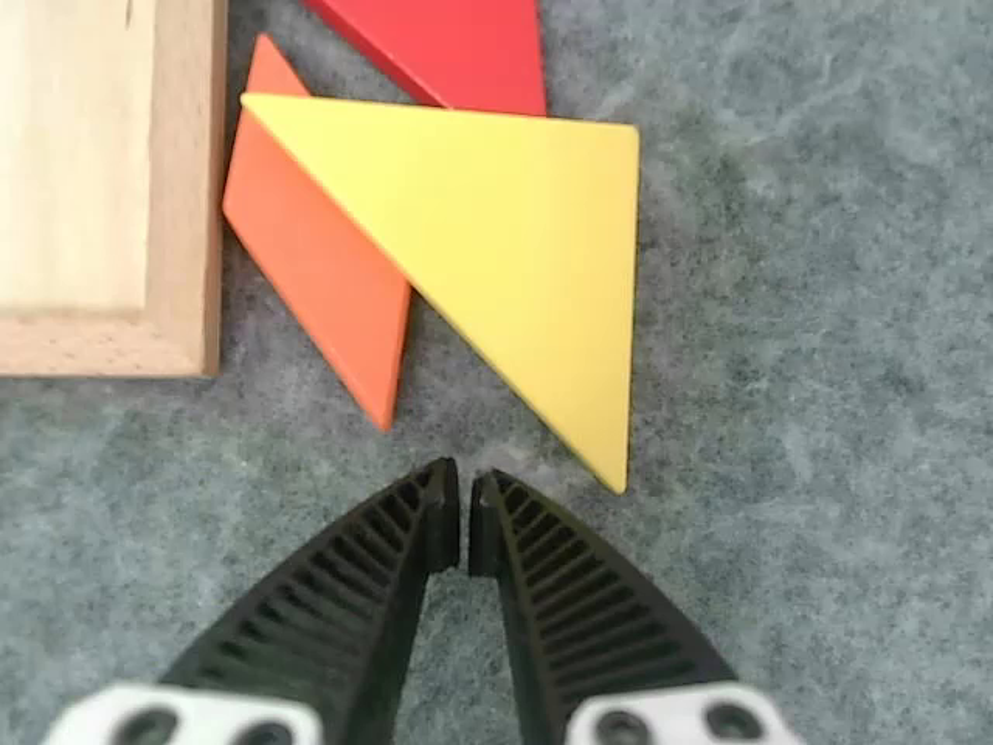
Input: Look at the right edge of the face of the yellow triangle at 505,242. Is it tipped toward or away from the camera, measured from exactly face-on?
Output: Away from the camera.
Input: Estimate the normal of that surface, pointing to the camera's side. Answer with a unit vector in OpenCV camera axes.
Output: x=0.16, y=-0.01, z=-0.99
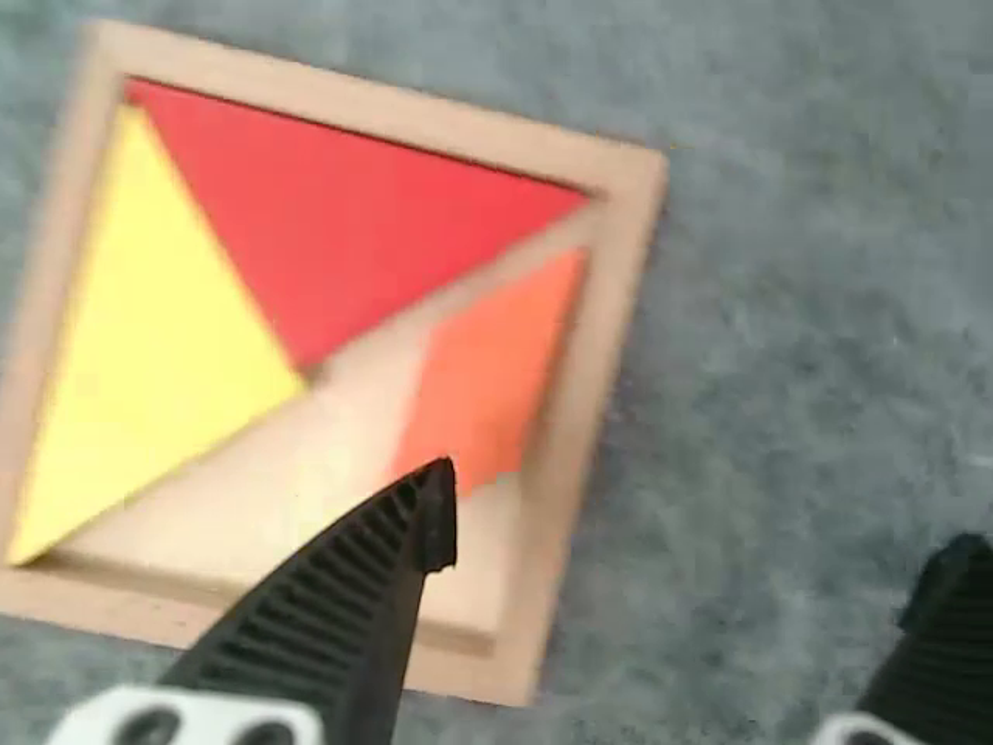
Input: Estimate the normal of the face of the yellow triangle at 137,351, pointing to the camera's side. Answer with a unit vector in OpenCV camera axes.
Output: x=0.04, y=0.06, z=-1.00
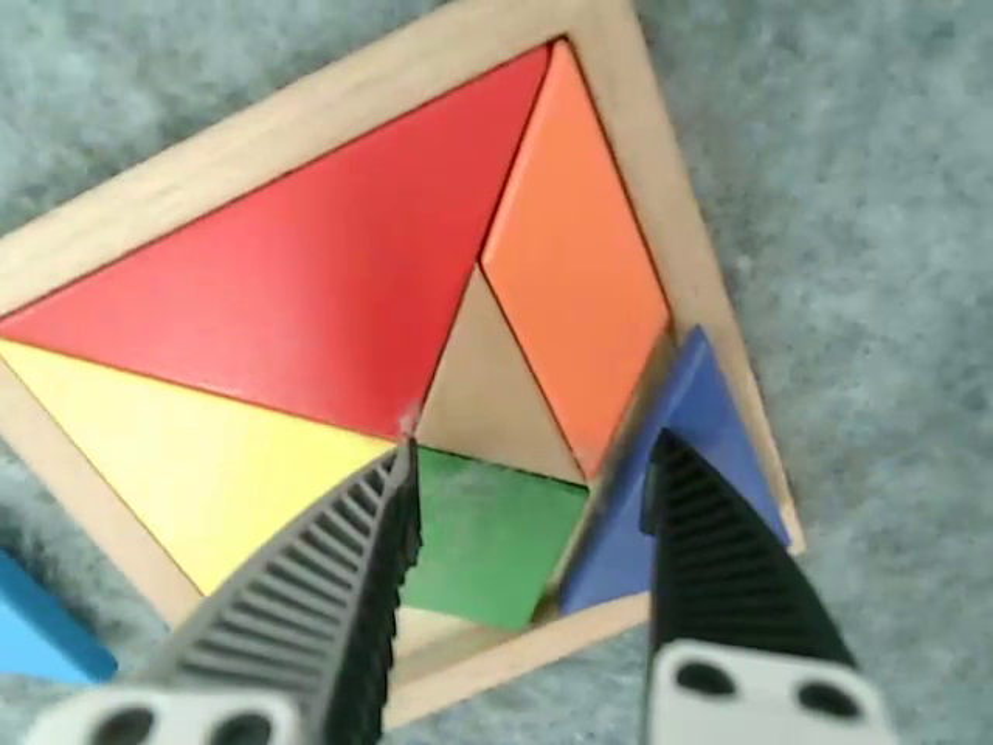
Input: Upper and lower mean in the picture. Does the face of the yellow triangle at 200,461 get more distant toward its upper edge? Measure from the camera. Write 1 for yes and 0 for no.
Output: 0
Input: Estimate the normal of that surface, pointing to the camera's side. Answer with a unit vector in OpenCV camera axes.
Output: x=0.06, y=0.41, z=-0.91
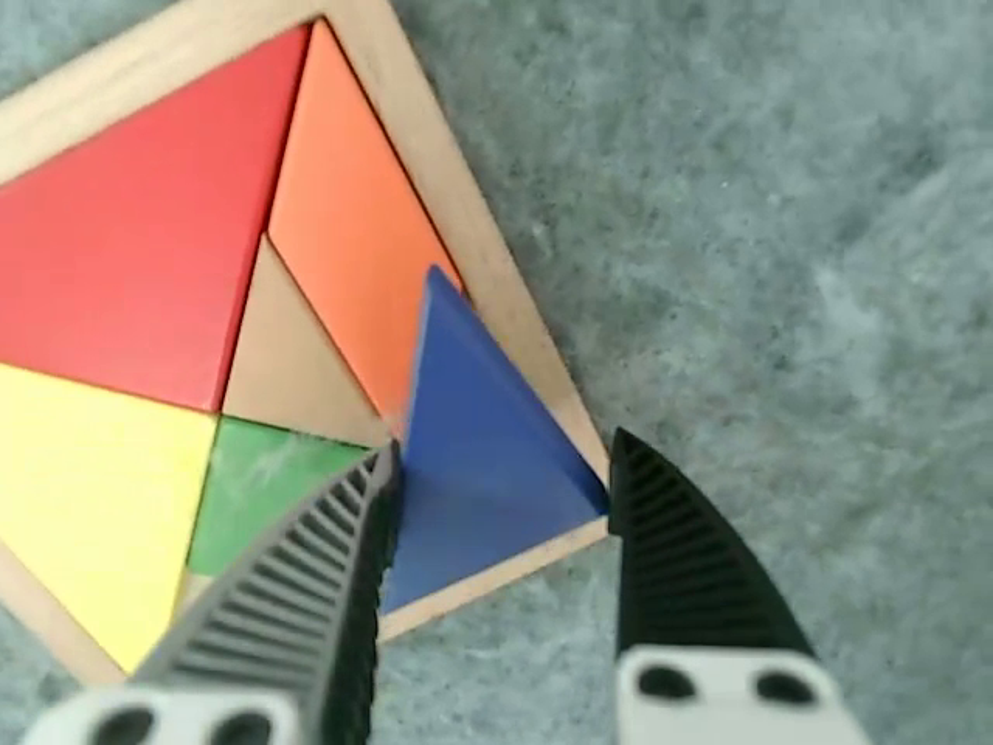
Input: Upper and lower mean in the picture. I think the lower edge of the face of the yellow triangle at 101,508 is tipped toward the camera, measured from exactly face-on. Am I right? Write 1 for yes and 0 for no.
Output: 0
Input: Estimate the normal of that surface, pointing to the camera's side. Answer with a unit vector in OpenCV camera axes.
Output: x=0.14, y=0.34, z=-0.93
